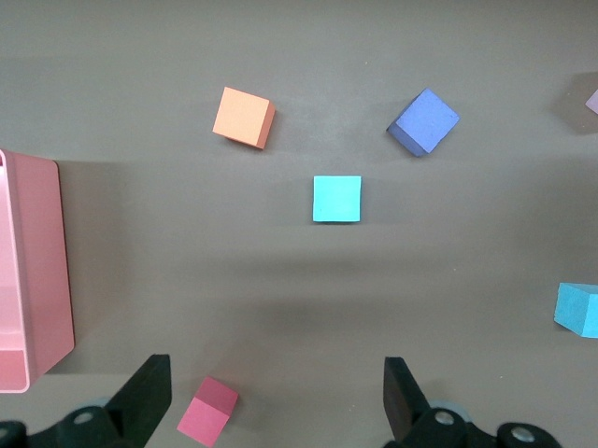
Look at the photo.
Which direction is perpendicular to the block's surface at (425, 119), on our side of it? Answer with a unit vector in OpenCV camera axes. x=-0.06, y=0.10, z=-0.99
